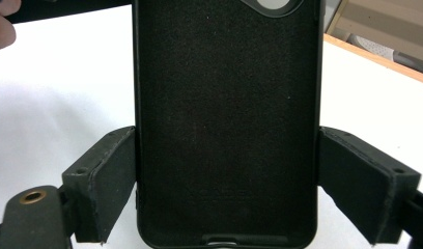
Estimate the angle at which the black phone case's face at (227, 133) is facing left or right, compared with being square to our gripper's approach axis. left by 1 deg
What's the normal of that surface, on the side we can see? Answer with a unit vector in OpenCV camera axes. [0.02, -0.12, -0.99]
